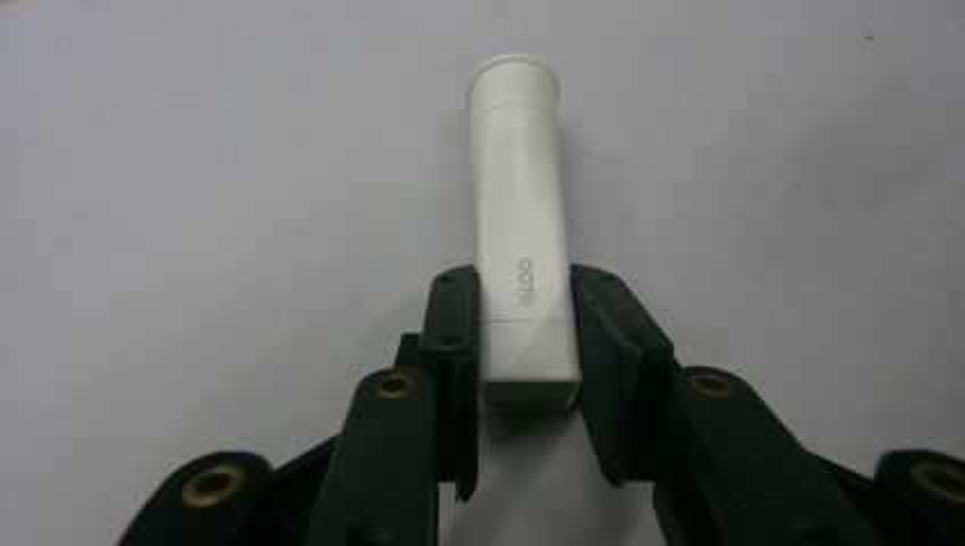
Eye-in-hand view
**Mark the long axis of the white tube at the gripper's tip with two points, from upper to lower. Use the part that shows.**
(509, 54) and (534, 409)

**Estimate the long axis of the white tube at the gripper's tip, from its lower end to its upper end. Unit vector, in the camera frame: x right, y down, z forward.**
(-0.02, -0.87, 0.50)

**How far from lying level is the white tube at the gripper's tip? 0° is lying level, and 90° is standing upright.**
3°

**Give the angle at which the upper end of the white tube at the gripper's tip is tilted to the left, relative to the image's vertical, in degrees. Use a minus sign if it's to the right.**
4

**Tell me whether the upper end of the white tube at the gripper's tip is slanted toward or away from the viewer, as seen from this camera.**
Away

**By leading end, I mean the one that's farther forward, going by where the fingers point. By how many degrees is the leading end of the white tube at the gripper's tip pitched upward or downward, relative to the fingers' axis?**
Up by 43°

